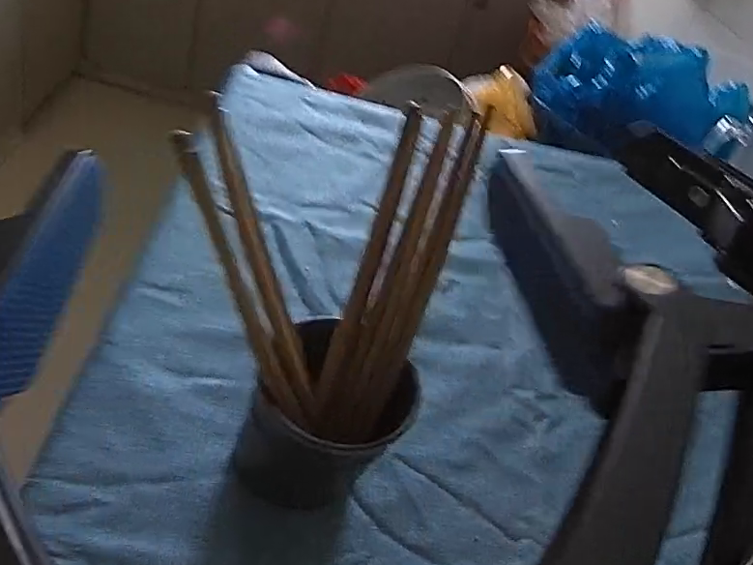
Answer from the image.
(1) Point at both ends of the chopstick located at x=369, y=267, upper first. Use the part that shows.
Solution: x=417, y=105 and x=313, y=424
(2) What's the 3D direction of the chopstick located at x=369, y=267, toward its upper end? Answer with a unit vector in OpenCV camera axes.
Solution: (0.29, -0.94, -0.17)
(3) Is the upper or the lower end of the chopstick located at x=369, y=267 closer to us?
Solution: Upper
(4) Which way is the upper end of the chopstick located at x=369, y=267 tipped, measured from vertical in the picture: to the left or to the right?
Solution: Right
